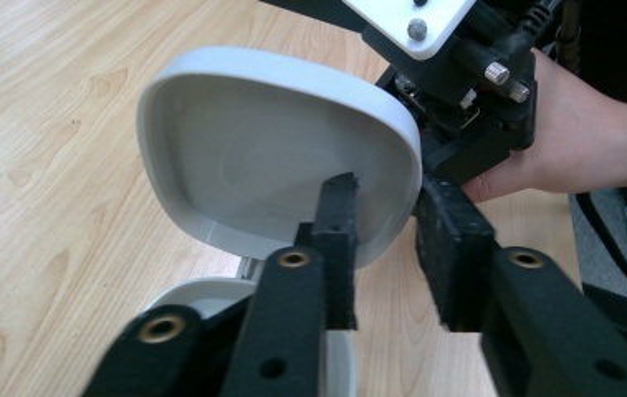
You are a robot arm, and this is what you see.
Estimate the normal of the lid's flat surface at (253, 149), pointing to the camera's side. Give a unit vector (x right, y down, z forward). [-0.12, 0.74, -0.66]
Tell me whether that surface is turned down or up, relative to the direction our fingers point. Down.
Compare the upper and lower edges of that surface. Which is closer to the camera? Upper.
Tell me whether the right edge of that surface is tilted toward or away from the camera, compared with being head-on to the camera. Toward.
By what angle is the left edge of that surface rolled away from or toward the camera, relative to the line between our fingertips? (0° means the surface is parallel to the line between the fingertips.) 3 degrees away.
